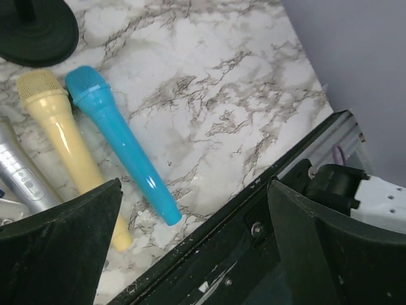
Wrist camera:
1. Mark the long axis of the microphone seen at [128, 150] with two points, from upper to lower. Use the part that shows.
[74, 69] and [176, 222]
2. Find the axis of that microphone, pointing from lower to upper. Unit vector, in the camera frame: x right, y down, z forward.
(-0.50, -0.84, -0.21)
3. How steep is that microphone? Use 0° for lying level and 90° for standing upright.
4°
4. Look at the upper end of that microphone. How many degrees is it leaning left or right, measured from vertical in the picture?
Left by 34°
